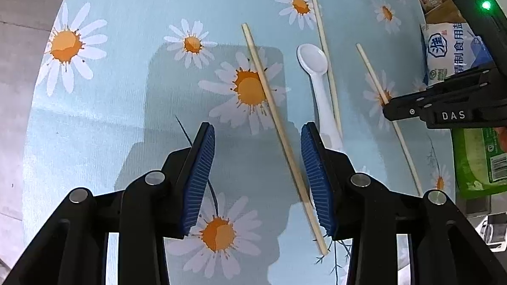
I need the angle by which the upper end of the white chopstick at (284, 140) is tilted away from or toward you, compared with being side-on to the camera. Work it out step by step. Ends: upper (243, 23); lower (325, 255)
Axis, lower to upper (right, down, forward): x=-0.32, y=-0.95, z=-0.03
Result: toward by 4 deg
